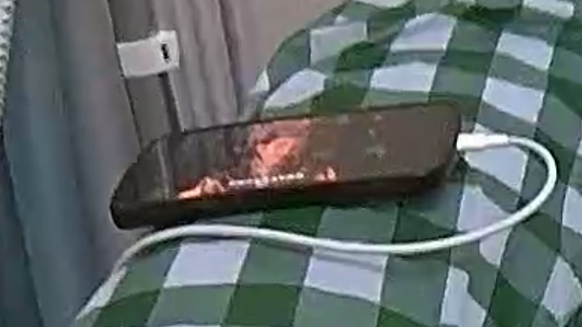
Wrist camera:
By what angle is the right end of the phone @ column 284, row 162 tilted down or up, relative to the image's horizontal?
up by 7°
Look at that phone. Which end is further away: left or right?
the left end
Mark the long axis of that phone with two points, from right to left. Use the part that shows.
column 461, row 145 and column 109, row 188
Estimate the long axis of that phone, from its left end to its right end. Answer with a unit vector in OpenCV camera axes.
[0.97, -0.07, -0.24]
